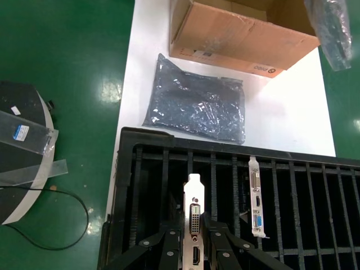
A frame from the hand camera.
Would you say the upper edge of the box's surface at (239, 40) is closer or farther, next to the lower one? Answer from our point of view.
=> closer
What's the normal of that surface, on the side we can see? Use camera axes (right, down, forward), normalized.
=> (-0.03, 0.96, -0.27)
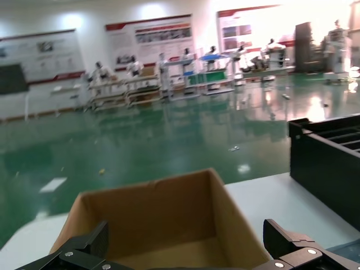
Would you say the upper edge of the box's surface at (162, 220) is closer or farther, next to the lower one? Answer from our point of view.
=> closer
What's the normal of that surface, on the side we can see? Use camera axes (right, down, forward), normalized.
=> (0.13, 0.28, -0.95)
